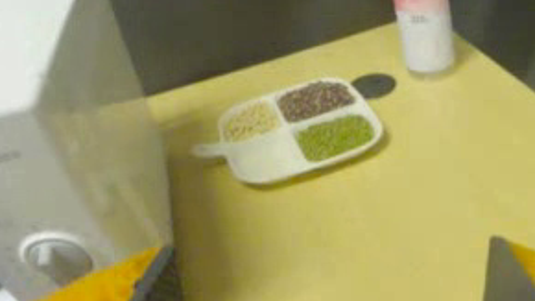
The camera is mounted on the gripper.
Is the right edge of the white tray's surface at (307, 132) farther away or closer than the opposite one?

Closer.

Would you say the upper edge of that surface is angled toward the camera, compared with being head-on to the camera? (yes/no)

No.

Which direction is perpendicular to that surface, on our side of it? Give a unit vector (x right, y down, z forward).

x=-0.28, y=-0.74, z=-0.62

